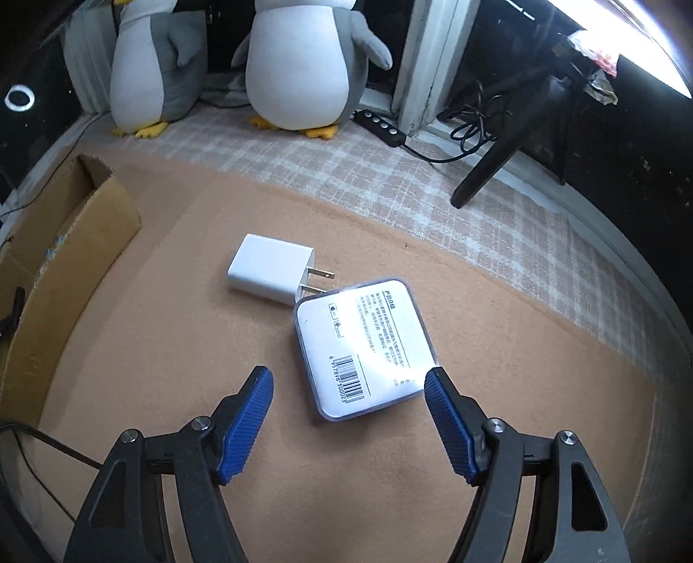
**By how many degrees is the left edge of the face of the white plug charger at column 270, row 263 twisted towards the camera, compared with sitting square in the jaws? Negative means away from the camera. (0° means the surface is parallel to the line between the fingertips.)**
5

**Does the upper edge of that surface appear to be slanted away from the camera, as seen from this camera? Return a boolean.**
True

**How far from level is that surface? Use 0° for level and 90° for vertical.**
1°

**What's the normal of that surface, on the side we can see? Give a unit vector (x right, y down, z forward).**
(0.08, -0.45, -0.89)

